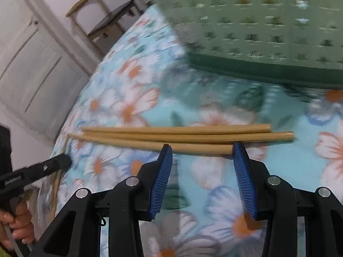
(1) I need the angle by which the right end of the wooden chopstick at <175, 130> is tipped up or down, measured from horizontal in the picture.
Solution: 0°.
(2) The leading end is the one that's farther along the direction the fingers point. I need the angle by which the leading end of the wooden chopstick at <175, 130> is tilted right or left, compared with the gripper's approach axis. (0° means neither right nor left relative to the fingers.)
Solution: 70° left.
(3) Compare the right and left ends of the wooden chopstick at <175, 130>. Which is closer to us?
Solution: Right.
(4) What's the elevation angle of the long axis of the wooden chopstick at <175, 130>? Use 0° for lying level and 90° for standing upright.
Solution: 1°.
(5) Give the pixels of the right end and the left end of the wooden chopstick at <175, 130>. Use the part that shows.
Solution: <270, 127> and <81, 128>
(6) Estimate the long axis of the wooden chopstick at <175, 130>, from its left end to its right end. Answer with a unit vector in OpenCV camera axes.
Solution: (0.85, -0.01, -0.52)
